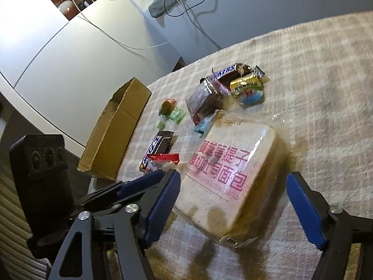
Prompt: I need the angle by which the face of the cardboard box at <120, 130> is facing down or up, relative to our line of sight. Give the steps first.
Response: Normal (right, down, forward): [0.76, -0.11, -0.64]
Result: Up by 9°.

